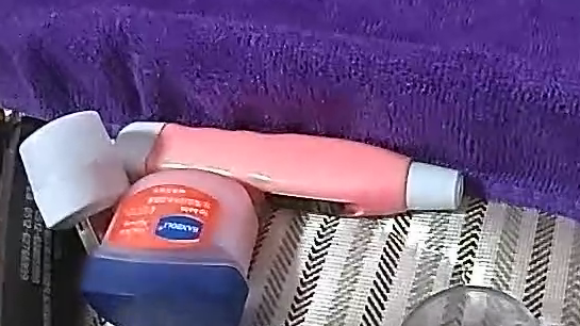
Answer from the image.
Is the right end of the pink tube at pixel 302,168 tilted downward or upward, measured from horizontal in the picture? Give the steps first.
Ends: right 459,197; left 147,139
Result: Down.
